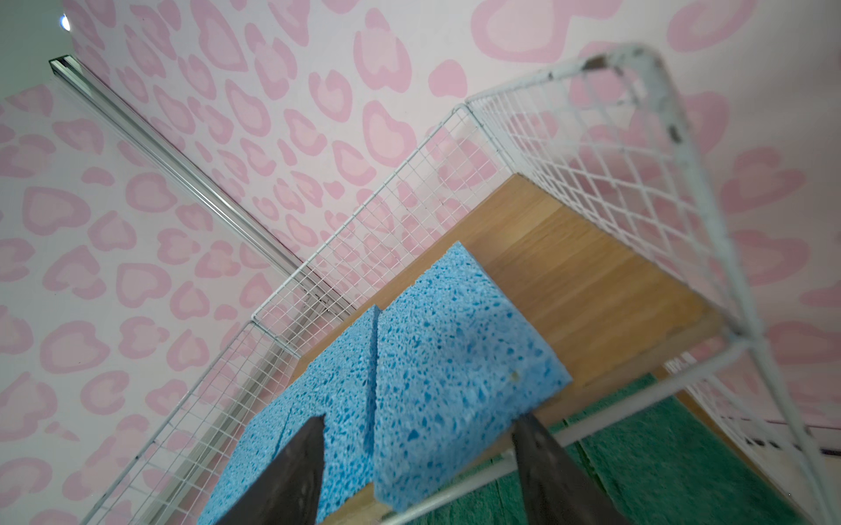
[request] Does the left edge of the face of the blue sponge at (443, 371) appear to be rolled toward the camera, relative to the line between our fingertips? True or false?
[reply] false
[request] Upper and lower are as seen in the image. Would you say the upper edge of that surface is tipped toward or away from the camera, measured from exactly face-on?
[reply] away from the camera
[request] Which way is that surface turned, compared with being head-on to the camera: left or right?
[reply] left
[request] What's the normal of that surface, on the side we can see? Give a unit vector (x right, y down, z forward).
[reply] x=-0.65, y=-0.65, z=-0.38
